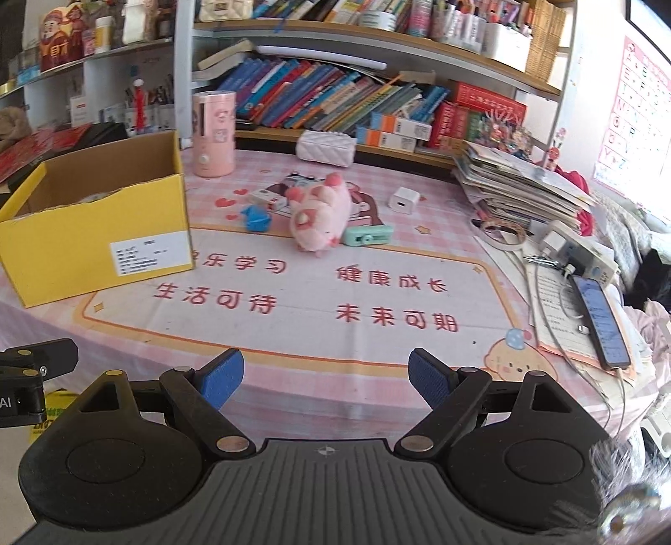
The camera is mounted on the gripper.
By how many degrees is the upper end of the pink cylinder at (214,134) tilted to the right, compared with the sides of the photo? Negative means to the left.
2
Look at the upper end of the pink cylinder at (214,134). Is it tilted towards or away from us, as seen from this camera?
Towards us.
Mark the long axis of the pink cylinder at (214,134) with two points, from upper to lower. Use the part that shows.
(217,91) and (213,178)
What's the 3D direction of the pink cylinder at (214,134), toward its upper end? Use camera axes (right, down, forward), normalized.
(0.18, -0.79, -0.59)
